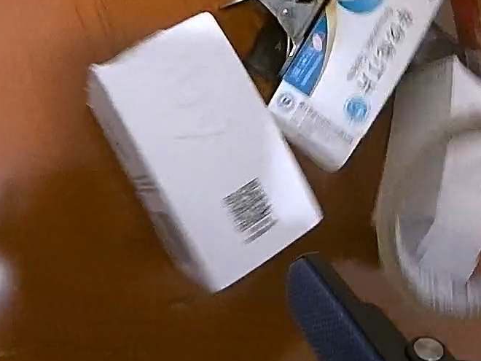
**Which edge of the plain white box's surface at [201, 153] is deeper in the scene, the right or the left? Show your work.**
Normal (right, down, forward): x=0.34, y=0.02, z=-0.94
Result: The right edge

